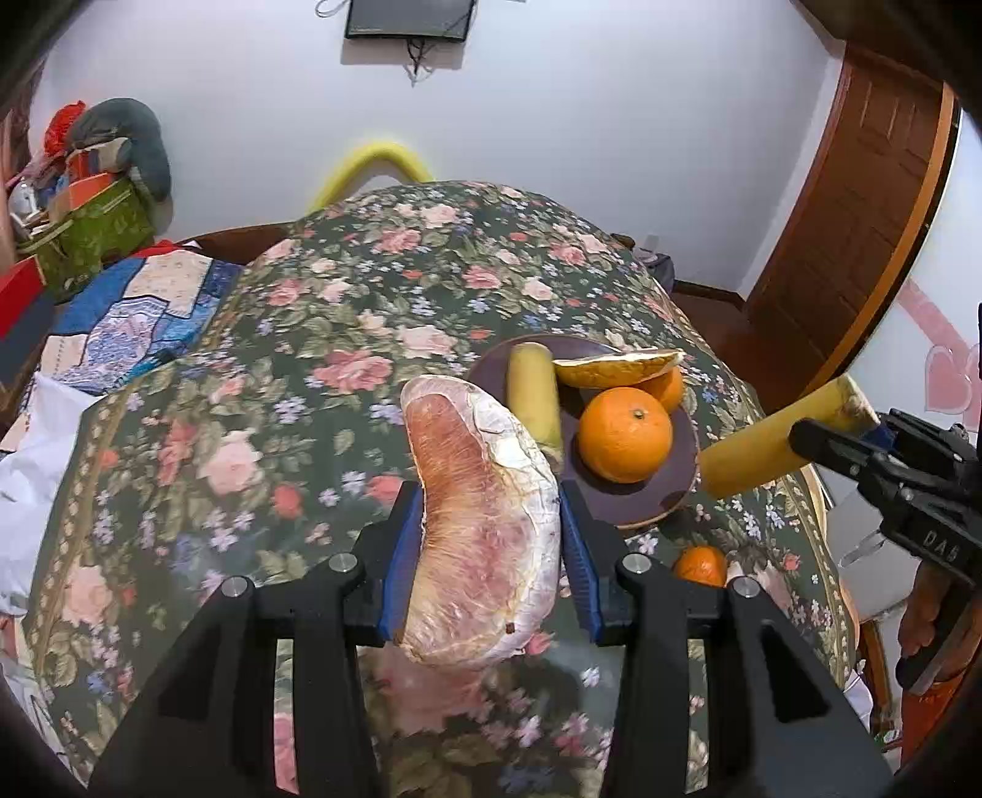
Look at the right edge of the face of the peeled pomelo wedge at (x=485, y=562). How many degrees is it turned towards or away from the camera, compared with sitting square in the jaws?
towards by 16 deg
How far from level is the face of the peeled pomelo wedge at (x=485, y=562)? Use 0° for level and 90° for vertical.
29 deg
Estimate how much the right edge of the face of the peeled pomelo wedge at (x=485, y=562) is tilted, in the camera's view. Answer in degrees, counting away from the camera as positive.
-17
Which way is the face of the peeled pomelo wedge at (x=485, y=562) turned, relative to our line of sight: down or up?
up
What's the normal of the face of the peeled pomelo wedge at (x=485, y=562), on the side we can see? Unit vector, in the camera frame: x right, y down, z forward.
(-0.26, -0.58, -0.77)
